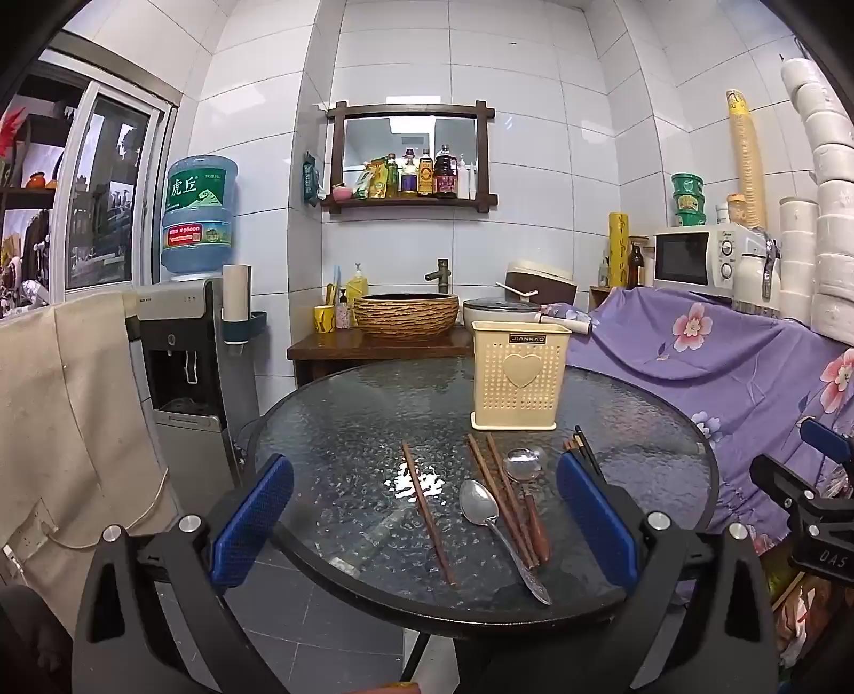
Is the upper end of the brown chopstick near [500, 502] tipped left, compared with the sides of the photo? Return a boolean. true
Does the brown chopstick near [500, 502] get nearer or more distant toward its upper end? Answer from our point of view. more distant
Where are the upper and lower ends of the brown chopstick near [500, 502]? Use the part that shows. [467, 434] and [532, 568]
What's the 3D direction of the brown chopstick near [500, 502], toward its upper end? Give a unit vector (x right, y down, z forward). x=-0.12, y=-0.23, z=0.96
